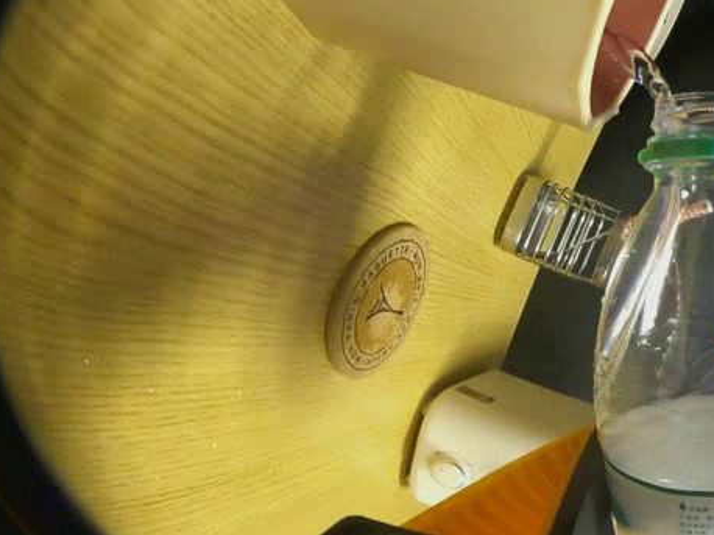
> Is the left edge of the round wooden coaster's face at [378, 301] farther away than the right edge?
Nope.
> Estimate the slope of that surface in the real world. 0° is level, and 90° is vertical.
5°.
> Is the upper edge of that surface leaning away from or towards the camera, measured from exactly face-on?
Towards.
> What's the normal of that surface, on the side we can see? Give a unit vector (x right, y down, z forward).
(0.80, 0.27, -0.53)
